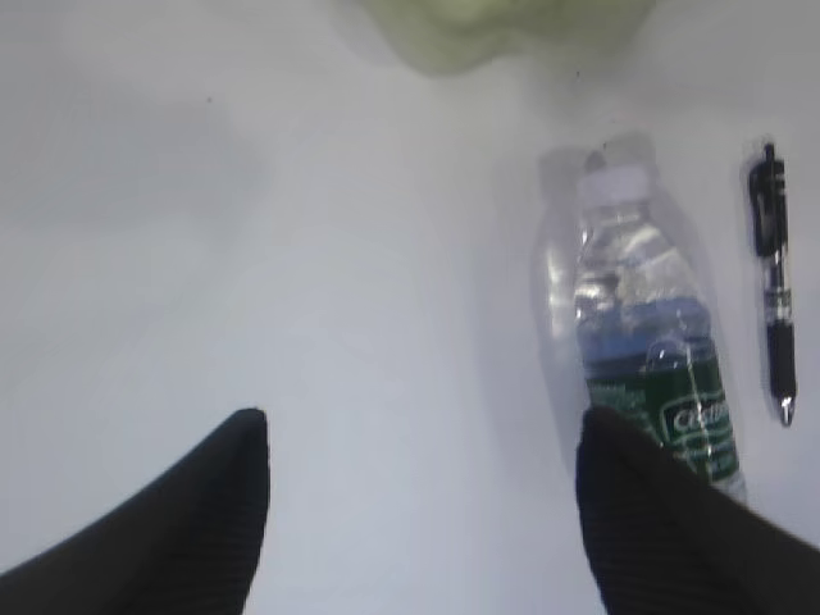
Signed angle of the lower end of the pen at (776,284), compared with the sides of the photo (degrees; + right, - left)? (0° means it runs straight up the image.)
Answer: 5
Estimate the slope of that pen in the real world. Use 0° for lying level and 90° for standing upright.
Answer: 0 degrees
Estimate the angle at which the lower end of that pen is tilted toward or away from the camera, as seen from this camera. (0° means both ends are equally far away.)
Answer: 4 degrees away
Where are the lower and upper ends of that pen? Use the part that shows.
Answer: (788,425) and (764,144)
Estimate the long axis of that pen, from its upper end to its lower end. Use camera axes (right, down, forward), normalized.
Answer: x=0.10, y=0.99, z=0.06
